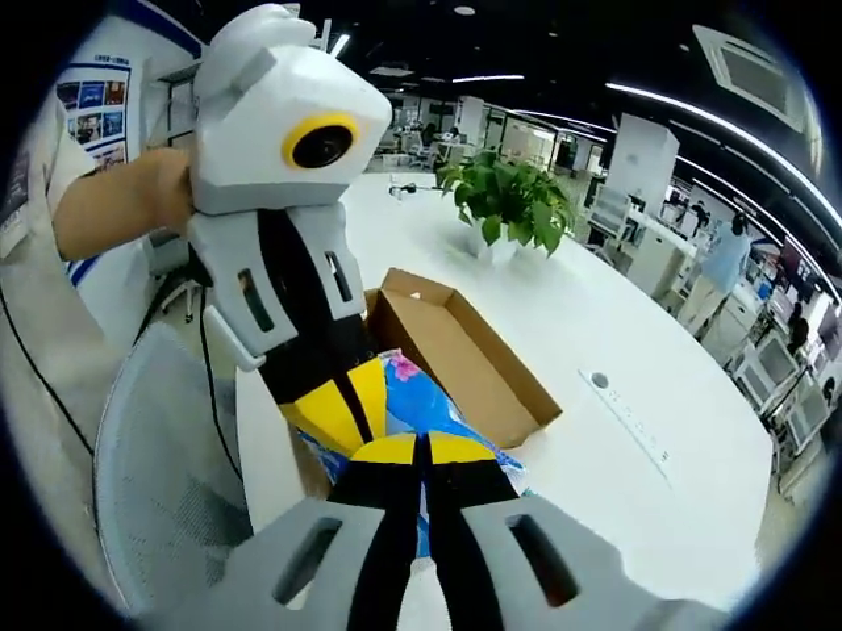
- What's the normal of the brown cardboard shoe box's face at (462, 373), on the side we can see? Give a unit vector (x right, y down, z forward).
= x=0.53, y=-0.77, z=-0.36
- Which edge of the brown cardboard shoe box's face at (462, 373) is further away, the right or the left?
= Right
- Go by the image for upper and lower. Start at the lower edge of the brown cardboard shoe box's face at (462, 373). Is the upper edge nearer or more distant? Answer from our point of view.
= More distant
